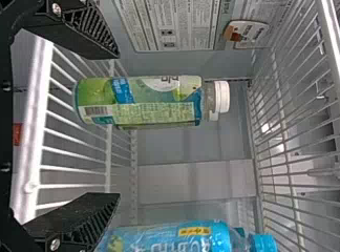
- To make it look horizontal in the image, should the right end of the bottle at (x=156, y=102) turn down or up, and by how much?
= turn it down by 1 degree
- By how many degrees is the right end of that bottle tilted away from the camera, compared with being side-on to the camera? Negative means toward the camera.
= -5
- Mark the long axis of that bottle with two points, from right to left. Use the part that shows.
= (x=229, y=100) and (x=74, y=104)
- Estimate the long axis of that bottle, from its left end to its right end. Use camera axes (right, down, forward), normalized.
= (1.00, -0.04, -0.02)
